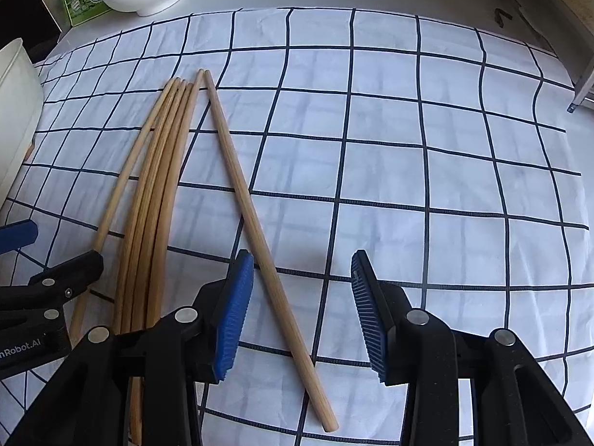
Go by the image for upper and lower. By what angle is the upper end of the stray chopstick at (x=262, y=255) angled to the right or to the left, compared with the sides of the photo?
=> 20 degrees left
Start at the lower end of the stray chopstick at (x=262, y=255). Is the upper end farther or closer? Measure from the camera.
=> farther
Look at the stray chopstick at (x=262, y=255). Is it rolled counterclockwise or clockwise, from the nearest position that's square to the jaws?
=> CCW
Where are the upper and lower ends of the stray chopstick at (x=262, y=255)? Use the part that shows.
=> (x=206, y=71) and (x=334, y=431)
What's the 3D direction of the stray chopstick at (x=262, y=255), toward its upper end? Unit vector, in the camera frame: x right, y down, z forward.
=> [-0.36, -0.87, 0.35]
